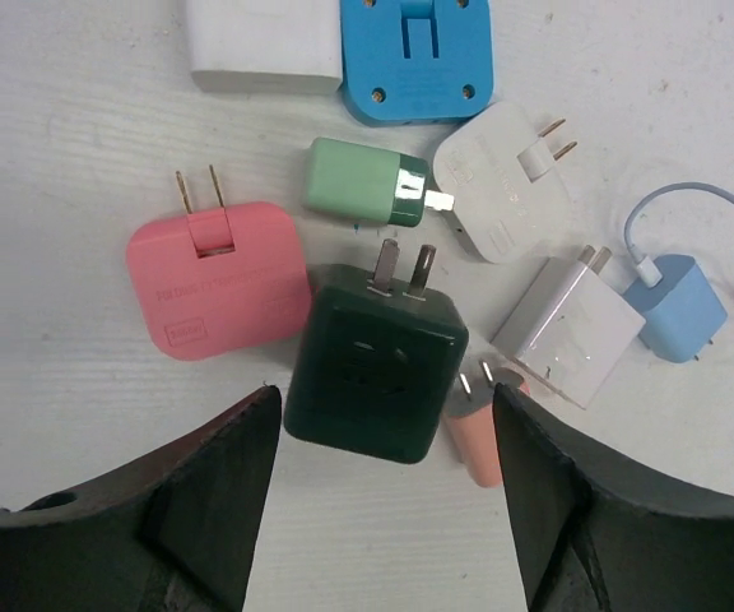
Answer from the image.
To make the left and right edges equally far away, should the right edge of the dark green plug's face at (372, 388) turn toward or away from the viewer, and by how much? turn it toward the viewer by 4 degrees
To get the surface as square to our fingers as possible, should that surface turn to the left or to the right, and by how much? turn it to the left by 8 degrees
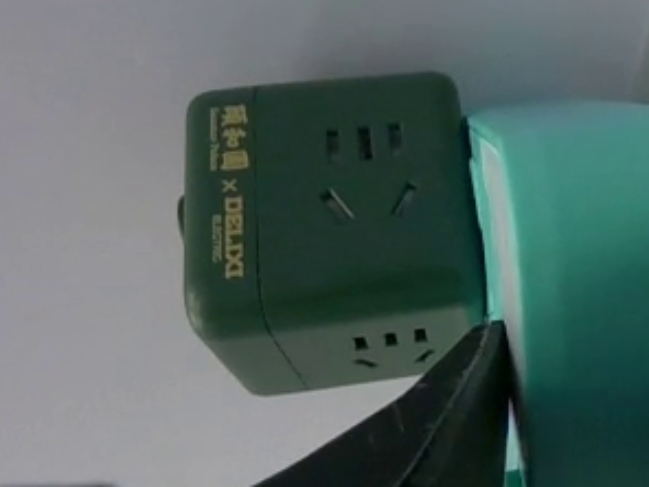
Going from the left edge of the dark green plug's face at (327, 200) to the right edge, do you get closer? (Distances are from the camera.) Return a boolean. true
